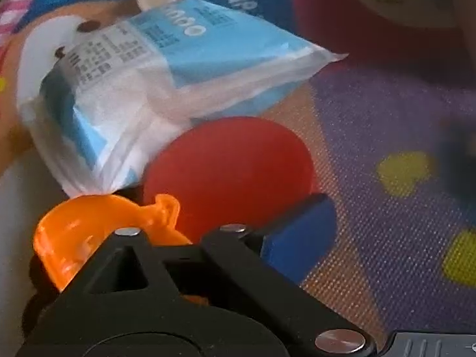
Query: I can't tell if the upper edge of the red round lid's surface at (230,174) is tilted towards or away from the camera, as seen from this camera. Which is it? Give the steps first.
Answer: Normal (right, down, forward): (-0.22, -0.64, -0.73)
Result: Away from the camera
